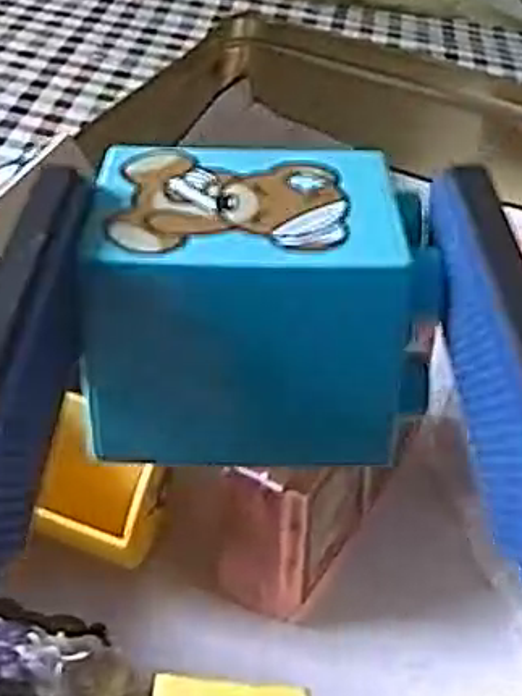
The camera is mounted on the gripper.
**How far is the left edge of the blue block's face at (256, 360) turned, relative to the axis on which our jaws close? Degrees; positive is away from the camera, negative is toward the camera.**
3

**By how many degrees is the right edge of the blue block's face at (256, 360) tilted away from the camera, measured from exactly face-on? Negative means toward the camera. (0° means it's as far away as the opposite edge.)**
-3

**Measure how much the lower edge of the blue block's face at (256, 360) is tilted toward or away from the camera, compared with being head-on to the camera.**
away by 37°

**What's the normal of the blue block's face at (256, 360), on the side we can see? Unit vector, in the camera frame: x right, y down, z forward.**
[-0.03, 0.59, -0.81]

